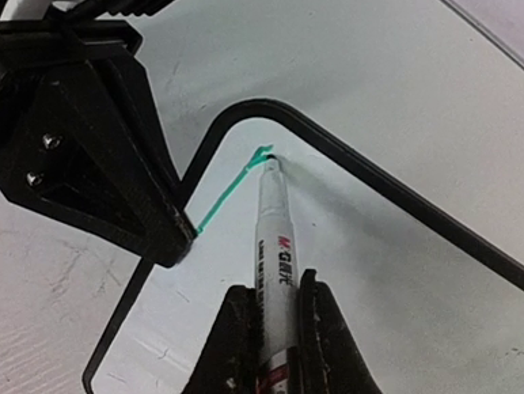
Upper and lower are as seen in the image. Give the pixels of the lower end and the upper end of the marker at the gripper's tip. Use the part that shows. x=280, y=393 and x=272, y=156
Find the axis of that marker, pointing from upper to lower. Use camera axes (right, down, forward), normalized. [0.00, 0.54, -0.84]
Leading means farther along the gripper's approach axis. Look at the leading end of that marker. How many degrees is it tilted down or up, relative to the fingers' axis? down by 9°
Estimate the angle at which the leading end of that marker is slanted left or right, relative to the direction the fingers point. left by 1°
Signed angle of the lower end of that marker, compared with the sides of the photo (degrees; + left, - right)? -2
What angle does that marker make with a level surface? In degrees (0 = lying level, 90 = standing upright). 29°
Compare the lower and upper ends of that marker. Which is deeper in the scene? the upper end
